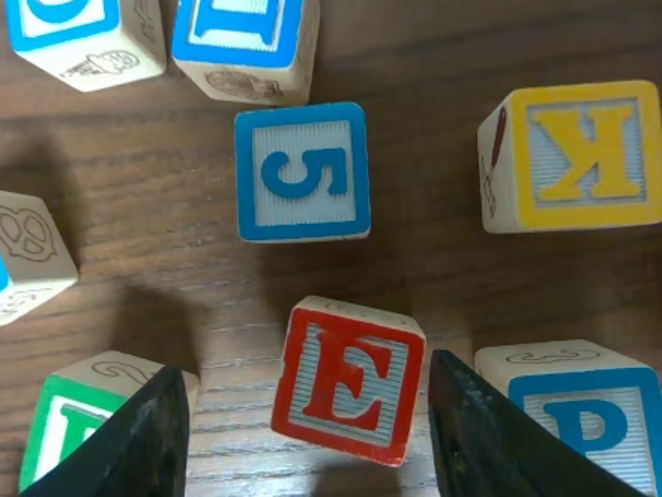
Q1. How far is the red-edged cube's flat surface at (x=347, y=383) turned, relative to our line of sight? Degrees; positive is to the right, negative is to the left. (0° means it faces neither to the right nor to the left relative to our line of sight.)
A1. -2

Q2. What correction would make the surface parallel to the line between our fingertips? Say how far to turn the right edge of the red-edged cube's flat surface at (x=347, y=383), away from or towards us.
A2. turn it away from us by 8°

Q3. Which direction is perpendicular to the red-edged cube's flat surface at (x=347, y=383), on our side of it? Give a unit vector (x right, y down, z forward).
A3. x=-0.07, y=-0.02, z=-1.00

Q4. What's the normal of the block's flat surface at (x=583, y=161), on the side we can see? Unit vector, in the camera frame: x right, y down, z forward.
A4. x=-0.07, y=0.00, z=-1.00

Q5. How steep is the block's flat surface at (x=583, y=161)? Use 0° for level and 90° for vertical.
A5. 1°

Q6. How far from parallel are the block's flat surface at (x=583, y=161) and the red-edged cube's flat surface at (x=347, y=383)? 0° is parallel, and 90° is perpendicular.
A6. 1°

